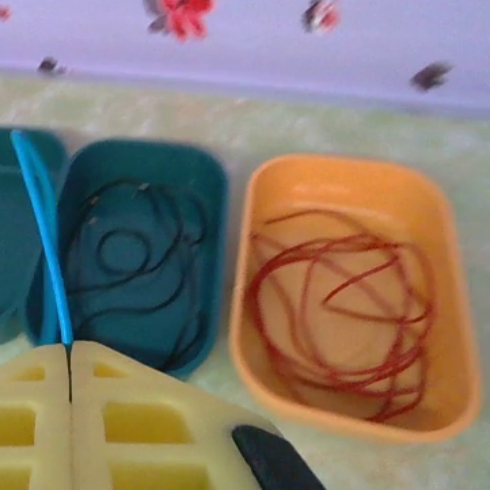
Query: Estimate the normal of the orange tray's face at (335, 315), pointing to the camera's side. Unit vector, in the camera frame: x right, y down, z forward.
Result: [0.08, -0.53, -0.85]
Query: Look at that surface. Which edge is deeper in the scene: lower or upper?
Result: Upper.
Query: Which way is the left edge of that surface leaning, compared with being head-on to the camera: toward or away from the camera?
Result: Toward.
